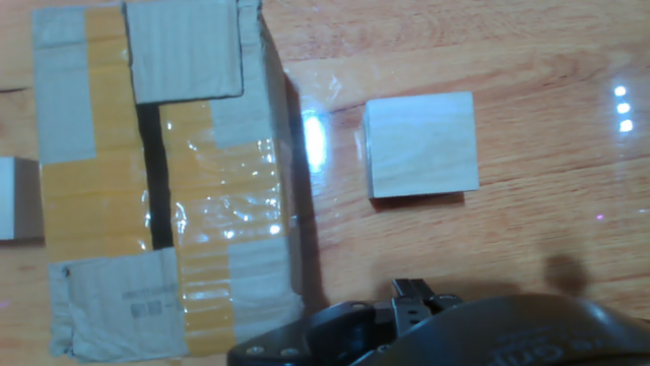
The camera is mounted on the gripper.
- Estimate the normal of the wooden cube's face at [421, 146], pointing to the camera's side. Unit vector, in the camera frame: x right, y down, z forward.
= x=0.00, y=-0.04, z=-1.00
